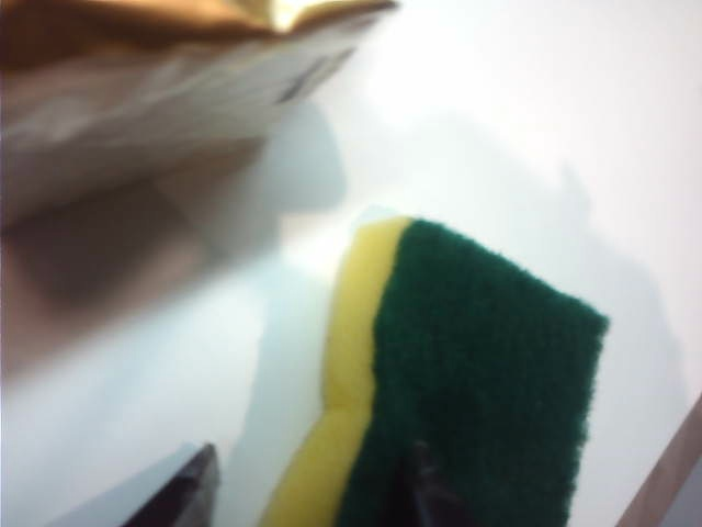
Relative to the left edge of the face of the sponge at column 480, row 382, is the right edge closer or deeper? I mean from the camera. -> deeper
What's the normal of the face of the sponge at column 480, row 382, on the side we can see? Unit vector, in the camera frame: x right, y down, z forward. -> (0.46, -0.07, -0.89)
